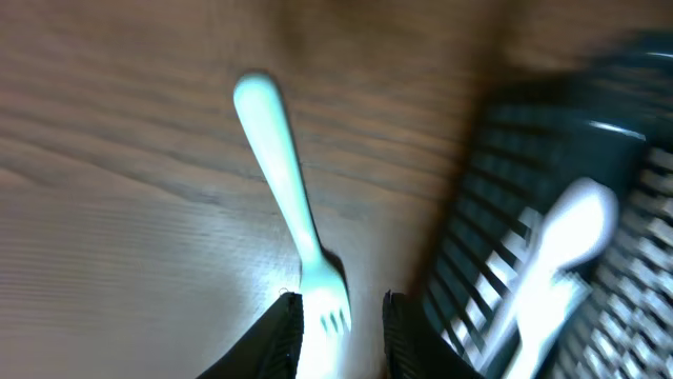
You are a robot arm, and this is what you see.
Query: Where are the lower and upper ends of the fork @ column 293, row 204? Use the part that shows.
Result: column 339, row 334 and column 247, row 74
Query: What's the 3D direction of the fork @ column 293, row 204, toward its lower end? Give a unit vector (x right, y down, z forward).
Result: x=0.28, y=0.91, z=0.29
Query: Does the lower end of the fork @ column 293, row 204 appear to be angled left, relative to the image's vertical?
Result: nope
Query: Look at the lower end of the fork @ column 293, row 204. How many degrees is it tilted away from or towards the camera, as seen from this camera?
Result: away from the camera by 20 deg
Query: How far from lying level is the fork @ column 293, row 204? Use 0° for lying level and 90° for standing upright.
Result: 0 deg
